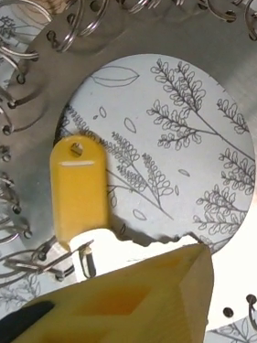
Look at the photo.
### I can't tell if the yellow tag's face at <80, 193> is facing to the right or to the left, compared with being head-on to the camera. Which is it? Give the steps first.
Normal (right, down, forward): [-0.43, 0.16, -0.89]
Result: left

